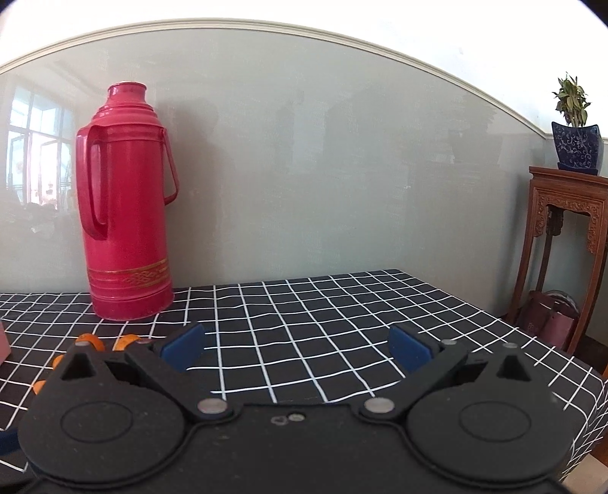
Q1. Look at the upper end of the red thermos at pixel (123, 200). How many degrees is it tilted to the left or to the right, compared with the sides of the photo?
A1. to the left by 1°

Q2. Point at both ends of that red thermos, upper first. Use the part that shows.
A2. (131, 81) and (136, 319)

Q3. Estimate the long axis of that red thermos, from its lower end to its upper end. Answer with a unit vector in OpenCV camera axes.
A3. [0.05, -0.98, -0.22]

